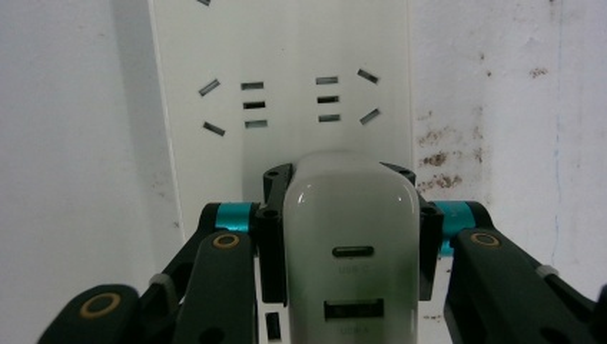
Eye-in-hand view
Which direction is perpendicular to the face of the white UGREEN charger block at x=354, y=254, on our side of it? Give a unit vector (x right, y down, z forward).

x=0.00, y=0.13, z=-0.99

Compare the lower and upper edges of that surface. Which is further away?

lower

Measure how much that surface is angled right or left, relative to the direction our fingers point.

0°

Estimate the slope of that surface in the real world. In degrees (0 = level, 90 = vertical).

4°

